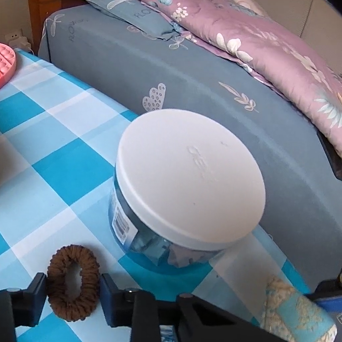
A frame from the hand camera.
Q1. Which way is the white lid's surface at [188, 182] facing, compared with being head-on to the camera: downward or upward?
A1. upward

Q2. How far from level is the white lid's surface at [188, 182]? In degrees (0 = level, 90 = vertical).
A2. 2 deg

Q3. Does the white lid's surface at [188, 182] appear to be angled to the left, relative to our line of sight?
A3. no

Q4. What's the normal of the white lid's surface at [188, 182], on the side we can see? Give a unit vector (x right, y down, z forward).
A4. [0.29, -0.58, -0.76]

